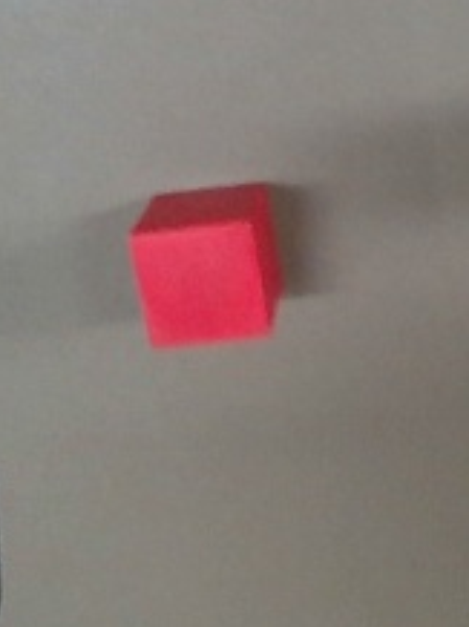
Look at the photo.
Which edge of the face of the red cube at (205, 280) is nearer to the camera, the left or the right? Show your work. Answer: Normal (right, down, forward): x=-0.18, y=0.30, z=-0.94
Result: Right.
